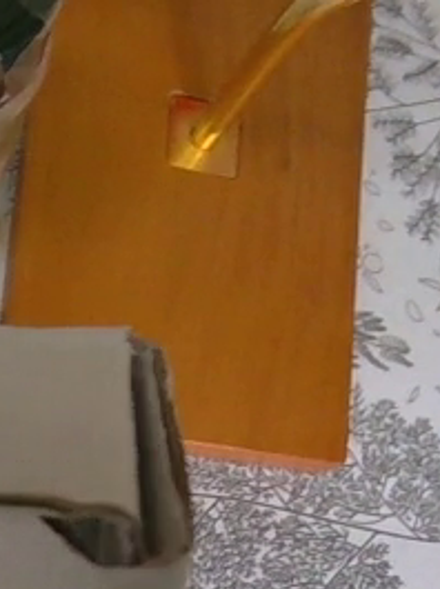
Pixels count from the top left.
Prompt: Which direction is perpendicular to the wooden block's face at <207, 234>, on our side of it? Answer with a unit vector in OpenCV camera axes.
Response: x=0.38, y=-0.33, z=-0.86

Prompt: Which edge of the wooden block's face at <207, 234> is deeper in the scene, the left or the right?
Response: the right edge

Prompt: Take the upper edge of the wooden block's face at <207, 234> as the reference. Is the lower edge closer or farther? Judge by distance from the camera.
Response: closer

